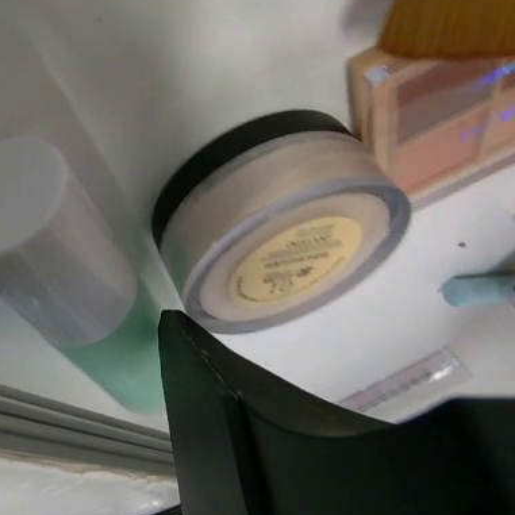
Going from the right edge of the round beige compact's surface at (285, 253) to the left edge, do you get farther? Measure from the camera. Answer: No.
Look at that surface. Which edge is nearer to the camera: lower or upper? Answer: Upper.
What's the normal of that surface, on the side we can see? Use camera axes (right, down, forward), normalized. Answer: (0.44, 0.75, -0.49)
